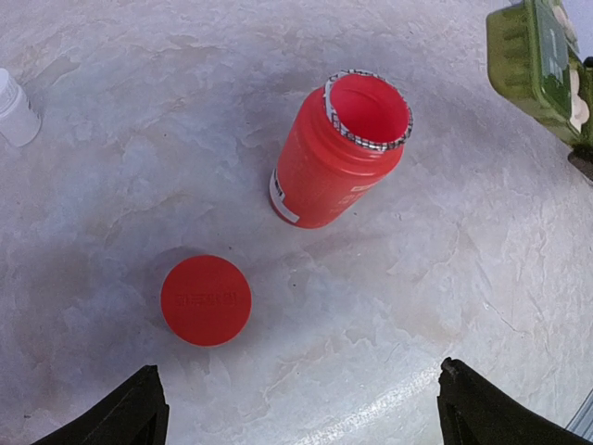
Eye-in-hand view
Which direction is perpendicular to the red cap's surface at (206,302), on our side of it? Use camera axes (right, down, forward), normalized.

x=0.26, y=-0.26, z=-0.93

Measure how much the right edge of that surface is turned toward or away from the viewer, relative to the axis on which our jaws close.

16° away from the viewer

